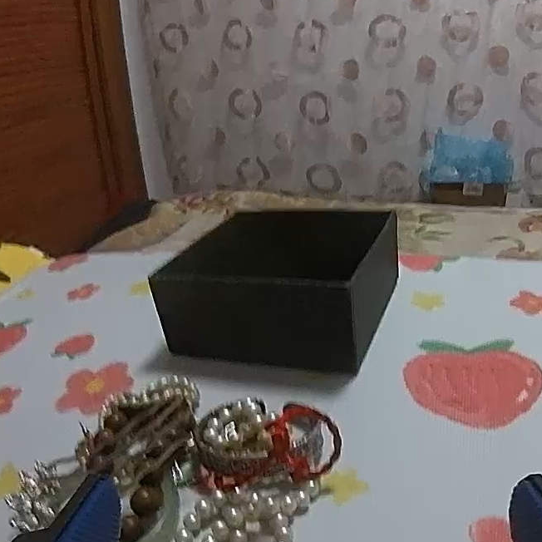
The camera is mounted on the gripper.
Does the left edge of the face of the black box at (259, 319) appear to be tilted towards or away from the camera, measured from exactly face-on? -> Away
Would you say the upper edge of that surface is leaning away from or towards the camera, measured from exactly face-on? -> Towards
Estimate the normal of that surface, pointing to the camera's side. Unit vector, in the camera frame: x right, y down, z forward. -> [-0.39, 0.42, -0.82]
